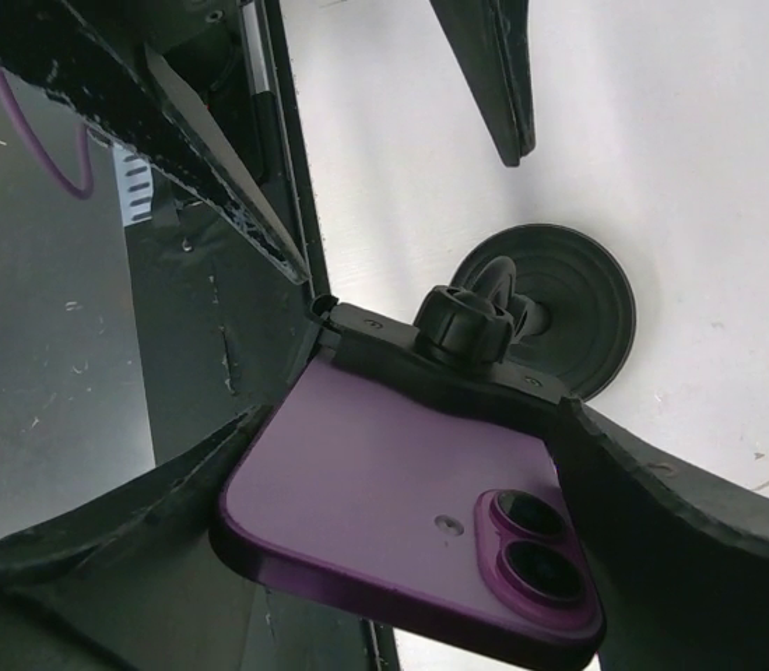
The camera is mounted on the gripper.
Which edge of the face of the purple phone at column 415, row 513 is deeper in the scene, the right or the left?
right
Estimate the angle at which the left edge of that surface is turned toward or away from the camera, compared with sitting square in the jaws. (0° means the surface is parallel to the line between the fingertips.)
toward by 17 degrees
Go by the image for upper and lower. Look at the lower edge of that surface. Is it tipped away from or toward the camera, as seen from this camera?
toward
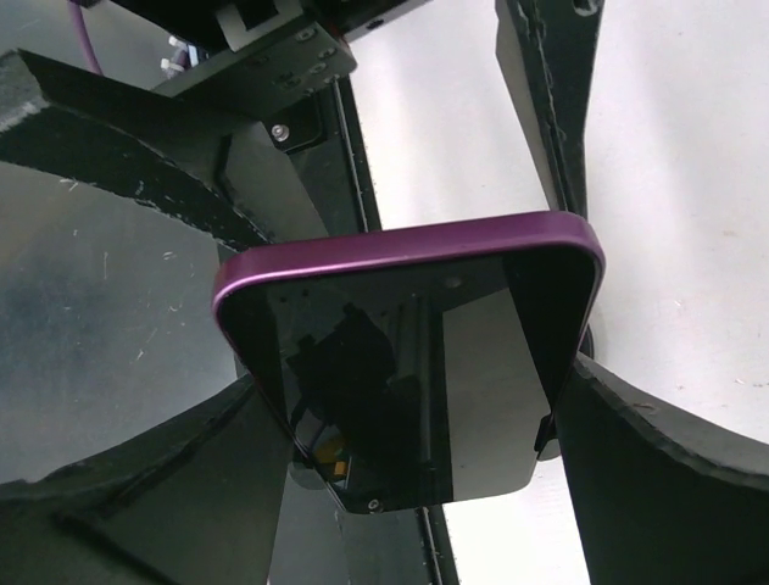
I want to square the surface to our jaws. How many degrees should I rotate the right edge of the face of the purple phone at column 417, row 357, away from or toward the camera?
turn it toward the camera by 6 degrees
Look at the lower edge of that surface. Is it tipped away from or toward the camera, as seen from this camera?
away
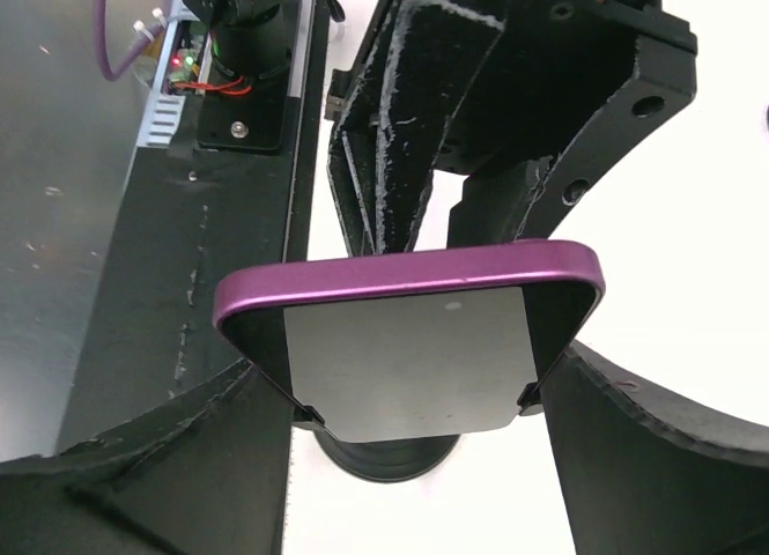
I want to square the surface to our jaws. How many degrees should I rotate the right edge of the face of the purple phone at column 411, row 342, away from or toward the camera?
turn it toward the camera by 5 degrees
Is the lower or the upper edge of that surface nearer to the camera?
upper
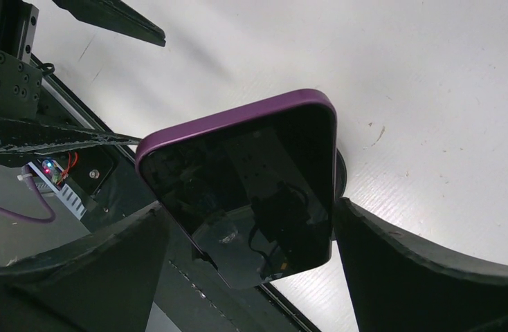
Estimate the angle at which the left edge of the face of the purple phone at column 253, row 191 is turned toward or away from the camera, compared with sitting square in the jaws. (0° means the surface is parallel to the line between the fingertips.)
toward by 8 degrees
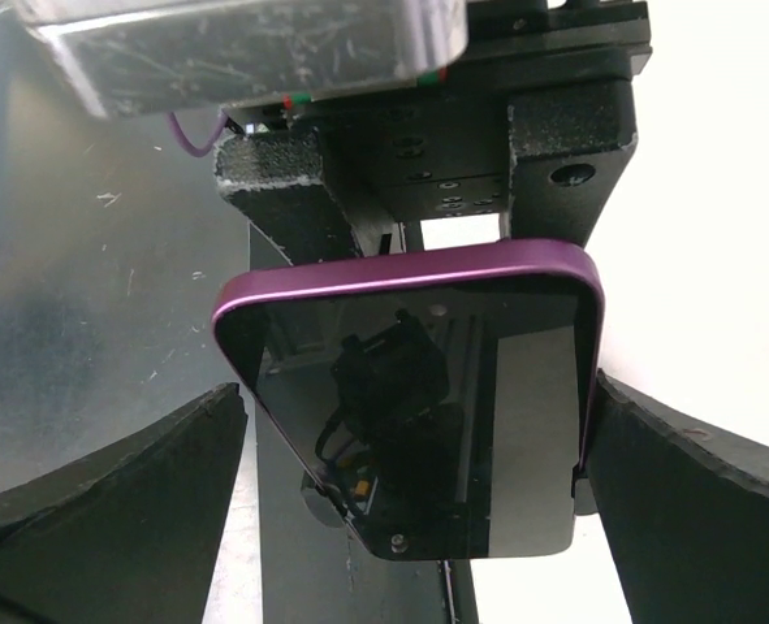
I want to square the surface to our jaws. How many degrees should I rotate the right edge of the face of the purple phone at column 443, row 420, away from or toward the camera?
turn it away from the camera by 1 degree
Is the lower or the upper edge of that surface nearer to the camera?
upper
